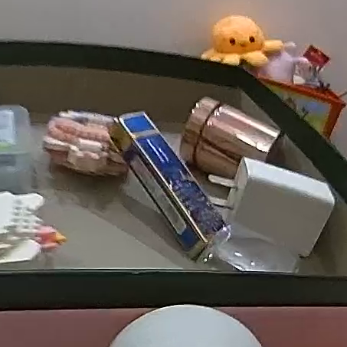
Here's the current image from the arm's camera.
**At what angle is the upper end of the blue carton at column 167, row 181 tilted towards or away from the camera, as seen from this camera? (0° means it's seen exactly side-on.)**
19° away.

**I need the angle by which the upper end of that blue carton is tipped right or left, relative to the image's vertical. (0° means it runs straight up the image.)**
34° left.

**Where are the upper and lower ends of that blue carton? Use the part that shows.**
column 121, row 115 and column 211, row 250

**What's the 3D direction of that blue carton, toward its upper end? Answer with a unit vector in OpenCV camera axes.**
(-0.52, -0.79, 0.32)

